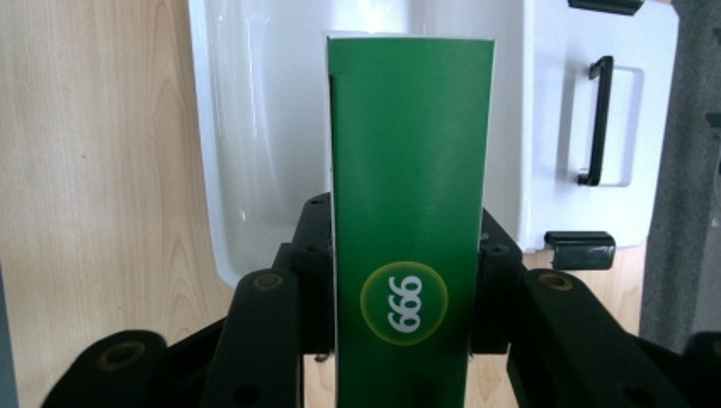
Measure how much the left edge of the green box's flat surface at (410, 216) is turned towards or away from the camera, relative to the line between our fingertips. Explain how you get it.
Normal (right, down, forward): (0.00, 0.24, -0.97)
Line between the fingertips: (1.00, 0.01, 0.01)
Result: 0°
